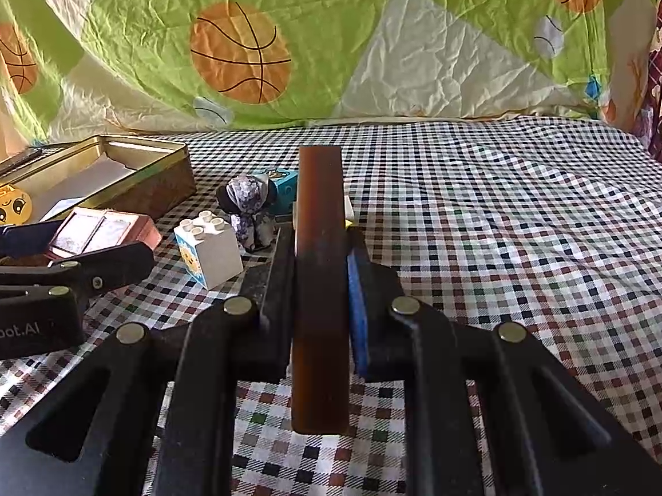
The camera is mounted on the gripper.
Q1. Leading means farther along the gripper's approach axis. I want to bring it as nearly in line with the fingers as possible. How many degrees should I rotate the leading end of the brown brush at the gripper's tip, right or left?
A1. 0 degrees

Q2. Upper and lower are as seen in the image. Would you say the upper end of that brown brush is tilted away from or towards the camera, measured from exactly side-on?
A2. Away

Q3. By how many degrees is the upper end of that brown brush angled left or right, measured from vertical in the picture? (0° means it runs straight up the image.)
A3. 0 degrees

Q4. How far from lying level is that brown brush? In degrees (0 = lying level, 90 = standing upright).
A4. 32 degrees

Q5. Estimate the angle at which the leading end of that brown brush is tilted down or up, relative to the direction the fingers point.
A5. Up by 37 degrees

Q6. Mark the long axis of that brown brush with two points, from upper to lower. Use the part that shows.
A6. (321, 146) and (321, 434)

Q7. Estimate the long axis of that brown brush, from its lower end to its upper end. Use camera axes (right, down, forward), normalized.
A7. [-0.01, -0.93, 0.37]

